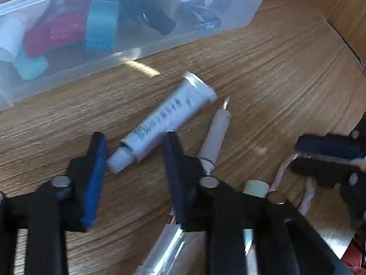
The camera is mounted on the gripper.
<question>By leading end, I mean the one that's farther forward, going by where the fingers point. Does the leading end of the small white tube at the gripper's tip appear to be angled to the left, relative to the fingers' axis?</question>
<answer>no</answer>
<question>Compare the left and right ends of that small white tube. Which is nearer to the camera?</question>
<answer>the left end</answer>
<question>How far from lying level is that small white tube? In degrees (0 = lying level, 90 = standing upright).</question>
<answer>7 degrees</answer>
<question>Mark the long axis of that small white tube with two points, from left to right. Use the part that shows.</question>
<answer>(109, 168) and (207, 82)</answer>
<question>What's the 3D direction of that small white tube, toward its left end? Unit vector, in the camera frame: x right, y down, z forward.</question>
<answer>[-0.67, 0.65, -0.35]</answer>
